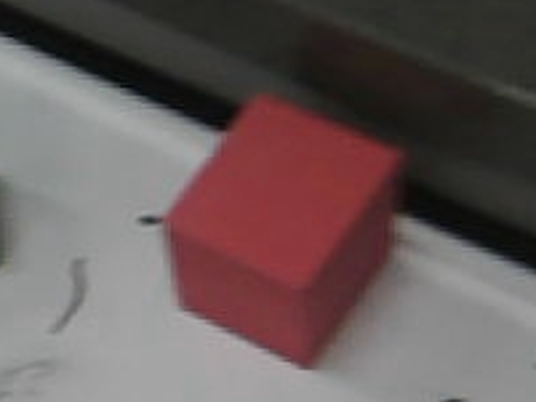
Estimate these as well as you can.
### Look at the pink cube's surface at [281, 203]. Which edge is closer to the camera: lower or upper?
the lower edge

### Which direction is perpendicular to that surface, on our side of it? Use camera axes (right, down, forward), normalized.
(-0.08, -0.55, -0.83)

